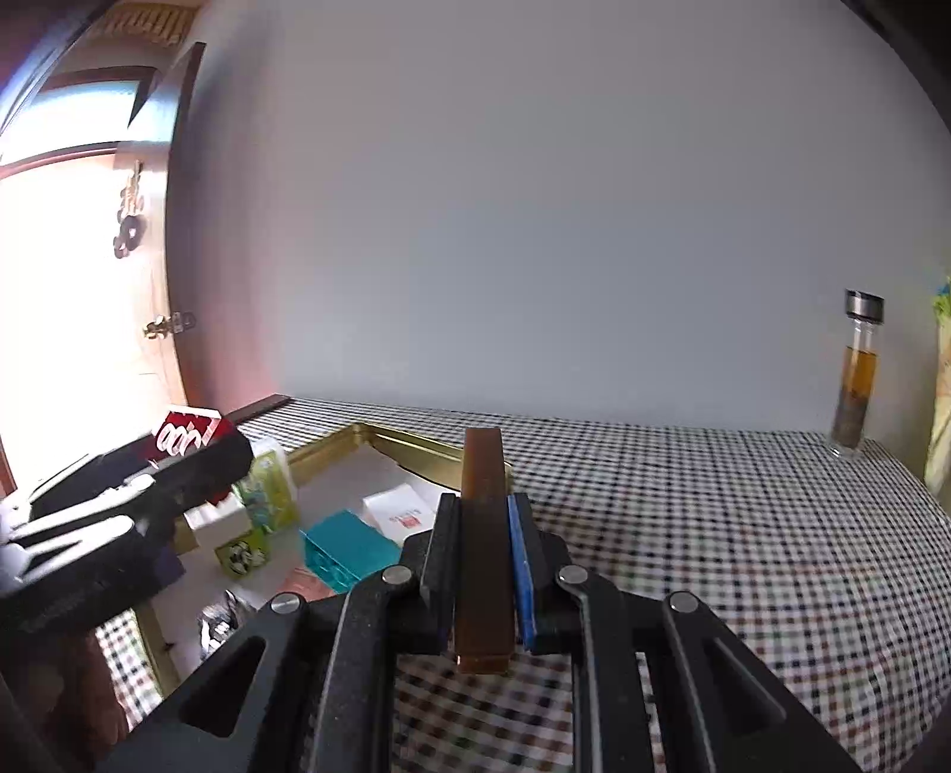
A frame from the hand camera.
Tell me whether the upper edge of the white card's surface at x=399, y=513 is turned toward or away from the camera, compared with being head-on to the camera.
away

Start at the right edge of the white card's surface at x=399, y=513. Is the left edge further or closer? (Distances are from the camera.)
further

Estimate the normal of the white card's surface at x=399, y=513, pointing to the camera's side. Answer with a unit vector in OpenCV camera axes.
(-0.11, -0.96, -0.25)

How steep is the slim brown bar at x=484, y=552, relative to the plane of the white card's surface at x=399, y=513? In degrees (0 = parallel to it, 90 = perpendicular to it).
18°

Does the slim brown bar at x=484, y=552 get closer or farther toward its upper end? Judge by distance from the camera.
farther

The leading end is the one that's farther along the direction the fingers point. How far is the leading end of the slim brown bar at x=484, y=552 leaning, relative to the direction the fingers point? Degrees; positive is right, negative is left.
0

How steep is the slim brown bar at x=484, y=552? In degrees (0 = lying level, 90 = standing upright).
17°

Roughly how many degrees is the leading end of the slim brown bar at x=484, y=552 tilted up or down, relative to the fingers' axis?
up by 22°

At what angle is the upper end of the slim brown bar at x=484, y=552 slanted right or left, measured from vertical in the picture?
left by 1°

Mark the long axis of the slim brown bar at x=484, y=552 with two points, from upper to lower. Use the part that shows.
x=482, y=428 and x=486, y=674

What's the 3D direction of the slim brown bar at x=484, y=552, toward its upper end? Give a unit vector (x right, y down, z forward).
(0.00, -0.55, 0.84)

